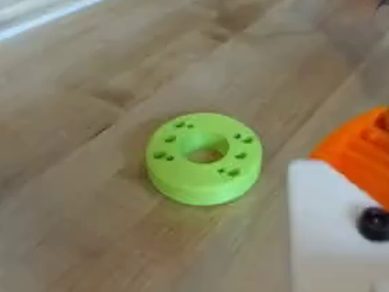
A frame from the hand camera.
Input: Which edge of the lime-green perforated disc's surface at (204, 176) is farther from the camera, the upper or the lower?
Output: upper
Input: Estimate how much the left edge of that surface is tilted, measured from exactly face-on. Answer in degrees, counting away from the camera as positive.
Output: 4
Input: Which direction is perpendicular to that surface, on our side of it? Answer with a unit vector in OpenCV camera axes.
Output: x=-0.06, y=-0.73, z=-0.68
